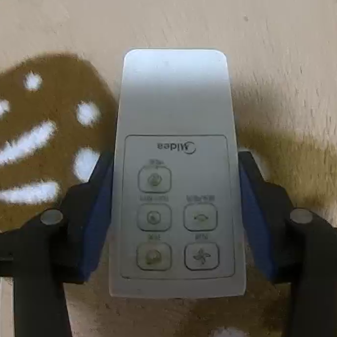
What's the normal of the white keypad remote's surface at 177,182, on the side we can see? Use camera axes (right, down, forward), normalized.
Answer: x=-0.03, y=-0.27, z=-0.96
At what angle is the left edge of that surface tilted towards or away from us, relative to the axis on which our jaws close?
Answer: Away by 1 deg.
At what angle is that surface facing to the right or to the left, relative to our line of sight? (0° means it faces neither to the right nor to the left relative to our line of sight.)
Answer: 0 deg.
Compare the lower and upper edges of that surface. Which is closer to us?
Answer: Lower.
